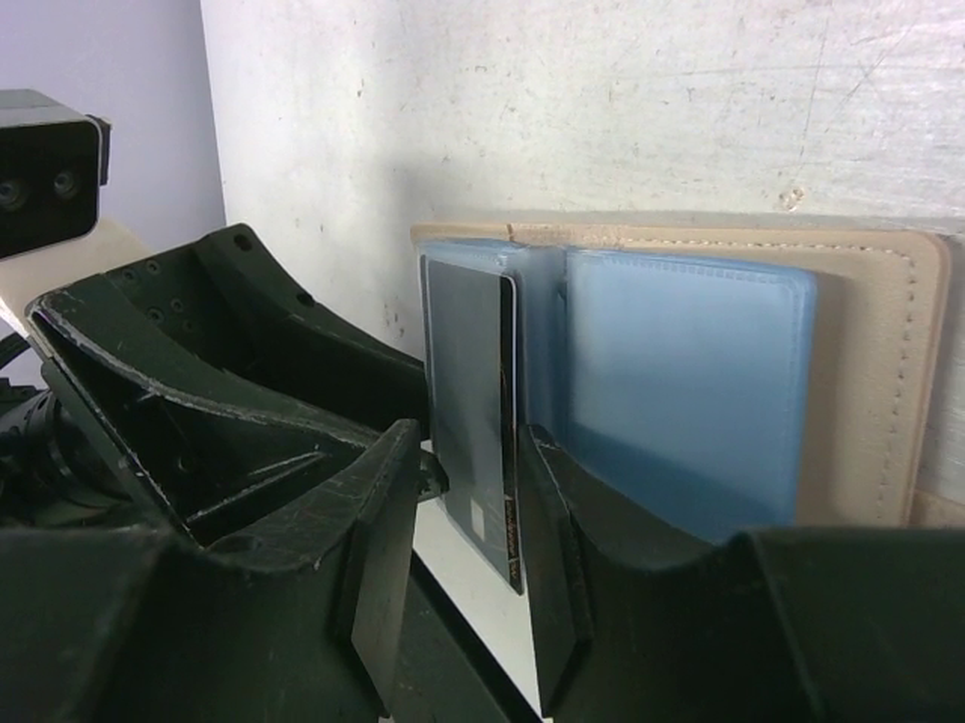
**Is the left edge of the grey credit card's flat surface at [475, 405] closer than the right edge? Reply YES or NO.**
NO

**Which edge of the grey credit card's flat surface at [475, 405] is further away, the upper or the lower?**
lower

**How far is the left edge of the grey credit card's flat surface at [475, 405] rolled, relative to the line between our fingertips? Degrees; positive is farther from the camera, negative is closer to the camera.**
62

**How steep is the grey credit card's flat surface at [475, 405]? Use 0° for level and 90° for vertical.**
3 degrees

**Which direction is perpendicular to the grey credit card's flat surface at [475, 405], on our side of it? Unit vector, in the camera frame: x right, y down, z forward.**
(-0.88, 0.16, -0.45)

